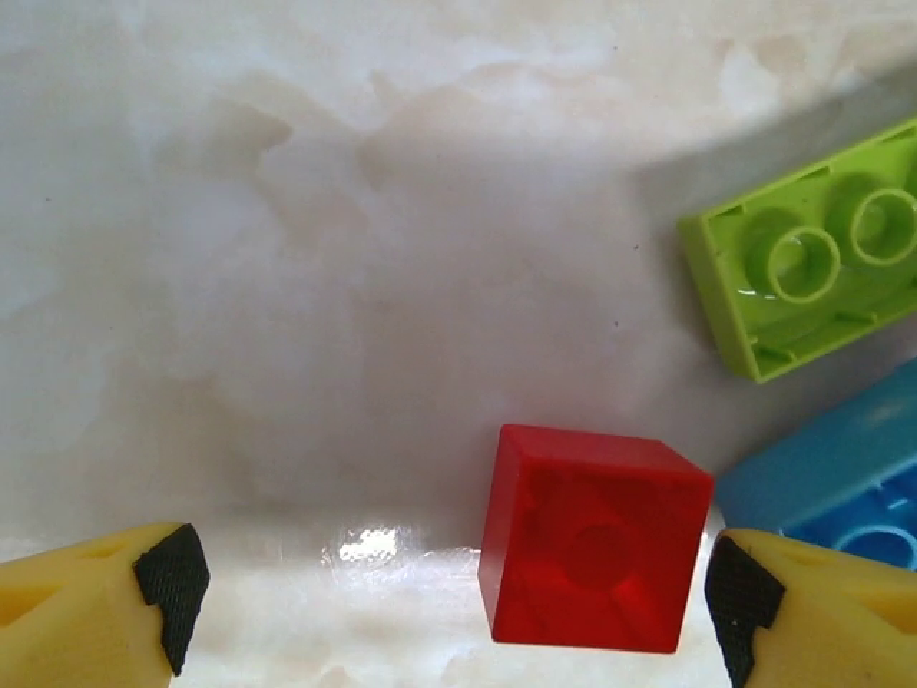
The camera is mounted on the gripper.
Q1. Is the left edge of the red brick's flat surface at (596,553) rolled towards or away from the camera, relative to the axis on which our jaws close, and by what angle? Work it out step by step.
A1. Normal (right, down, forward): x=0.03, y=0.09, z=-0.99
Line between the fingertips: x=1.00, y=0.01, z=0.01
Result: Towards the camera by 1 deg.

